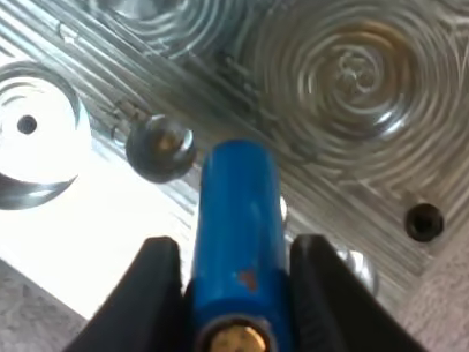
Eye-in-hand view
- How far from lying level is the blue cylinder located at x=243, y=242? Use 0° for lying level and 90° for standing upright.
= 74°.
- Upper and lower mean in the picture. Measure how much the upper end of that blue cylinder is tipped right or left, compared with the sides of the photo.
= Left by 2°.
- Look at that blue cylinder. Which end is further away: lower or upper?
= The upper end.
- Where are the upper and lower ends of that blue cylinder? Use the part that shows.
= x=240, y=141 and x=246, y=351
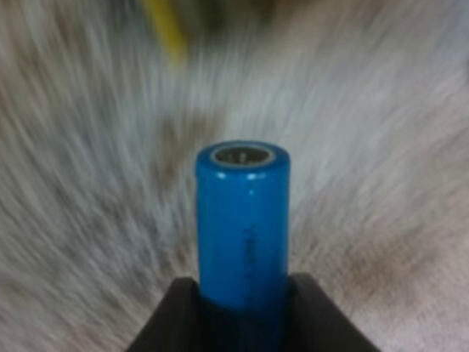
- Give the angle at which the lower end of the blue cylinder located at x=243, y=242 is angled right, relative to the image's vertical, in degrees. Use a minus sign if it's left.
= 0
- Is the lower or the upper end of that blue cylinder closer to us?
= The upper end.
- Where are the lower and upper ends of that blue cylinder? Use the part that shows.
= x=243, y=351 and x=243, y=141
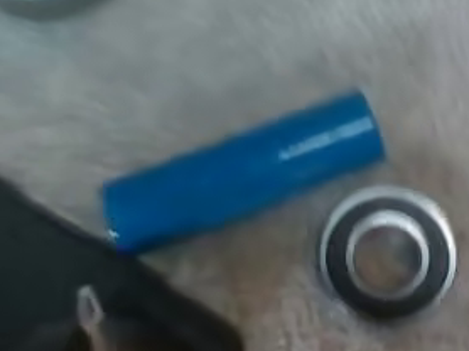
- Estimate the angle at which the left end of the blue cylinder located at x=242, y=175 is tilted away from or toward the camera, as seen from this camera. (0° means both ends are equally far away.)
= Toward the camera by 1°.
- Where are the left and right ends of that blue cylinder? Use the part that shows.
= x=107, y=228 and x=376, y=123
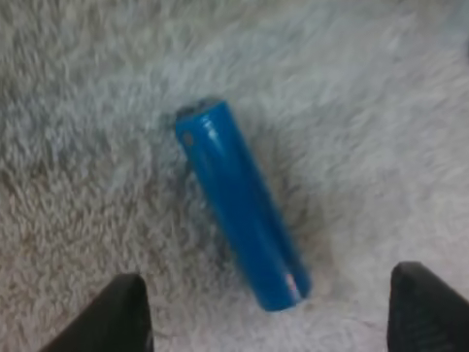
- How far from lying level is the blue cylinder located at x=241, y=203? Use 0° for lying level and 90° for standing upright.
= 3°.
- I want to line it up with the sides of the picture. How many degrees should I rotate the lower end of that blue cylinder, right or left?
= Turn it left by 26°.
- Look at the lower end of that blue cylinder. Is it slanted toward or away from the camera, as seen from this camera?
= Away from the camera.
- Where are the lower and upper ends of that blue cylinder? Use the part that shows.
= x=291, y=307 and x=194, y=104
